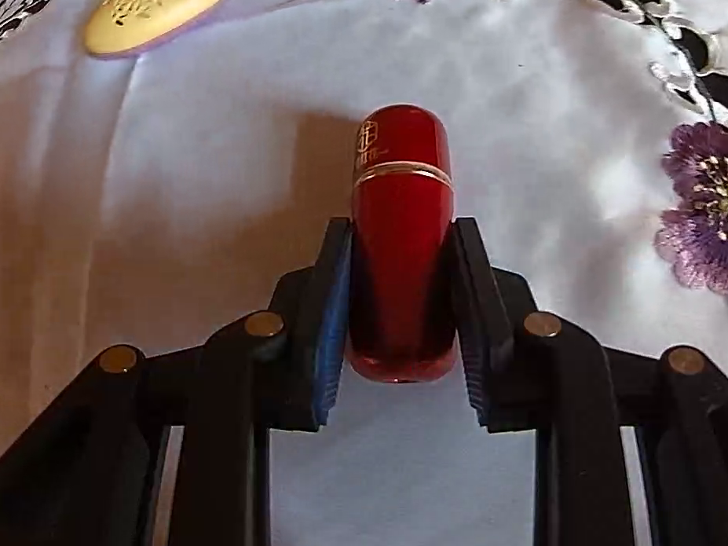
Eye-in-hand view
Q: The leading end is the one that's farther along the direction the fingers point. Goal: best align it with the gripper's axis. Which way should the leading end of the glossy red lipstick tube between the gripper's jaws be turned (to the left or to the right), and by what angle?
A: turn it to the left by 3 degrees
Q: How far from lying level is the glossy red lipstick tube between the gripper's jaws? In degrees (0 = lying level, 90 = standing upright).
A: 2 degrees
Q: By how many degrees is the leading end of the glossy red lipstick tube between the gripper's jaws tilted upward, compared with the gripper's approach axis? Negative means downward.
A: 37
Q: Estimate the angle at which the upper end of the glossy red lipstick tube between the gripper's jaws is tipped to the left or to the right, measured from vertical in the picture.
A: to the right by 2 degrees
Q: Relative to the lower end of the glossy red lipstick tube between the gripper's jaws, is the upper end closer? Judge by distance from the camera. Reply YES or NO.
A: NO
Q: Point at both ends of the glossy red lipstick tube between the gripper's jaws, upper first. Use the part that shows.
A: (407,104) and (396,383)
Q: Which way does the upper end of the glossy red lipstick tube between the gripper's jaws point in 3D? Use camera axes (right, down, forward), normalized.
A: (0.07, -0.95, 0.31)
